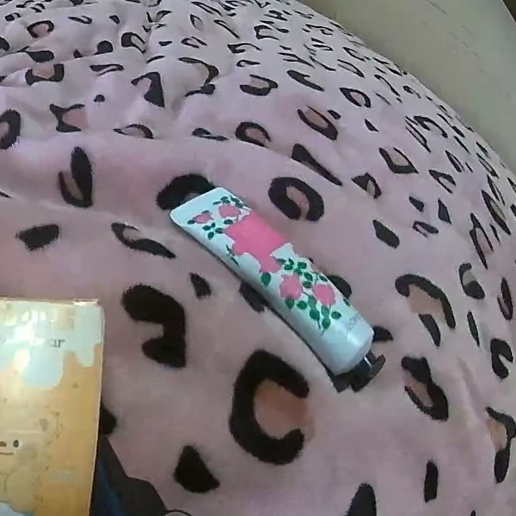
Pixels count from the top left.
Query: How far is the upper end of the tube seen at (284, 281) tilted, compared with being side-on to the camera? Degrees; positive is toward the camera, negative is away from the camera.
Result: -19
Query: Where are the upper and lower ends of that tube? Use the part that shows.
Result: (185, 191) and (369, 382)
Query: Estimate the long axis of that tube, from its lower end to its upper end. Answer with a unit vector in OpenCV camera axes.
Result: [-0.69, -0.62, 0.37]
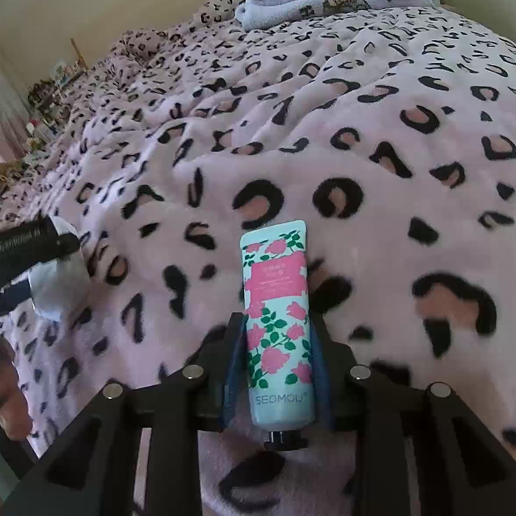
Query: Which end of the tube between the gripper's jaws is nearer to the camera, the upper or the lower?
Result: lower
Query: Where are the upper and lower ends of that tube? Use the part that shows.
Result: (271, 222) and (283, 435)
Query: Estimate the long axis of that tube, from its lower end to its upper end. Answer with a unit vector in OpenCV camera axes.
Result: [-0.01, -0.79, 0.62]
